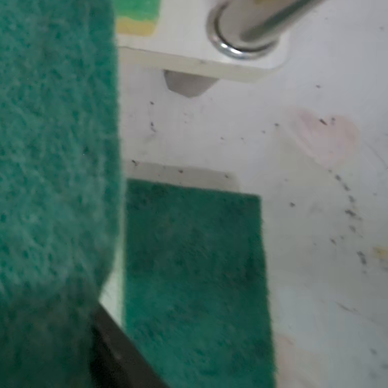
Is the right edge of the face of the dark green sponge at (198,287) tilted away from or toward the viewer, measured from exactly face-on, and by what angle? 22 degrees away from the viewer
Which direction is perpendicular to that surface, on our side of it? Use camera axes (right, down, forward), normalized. [0.39, -0.10, -0.92]
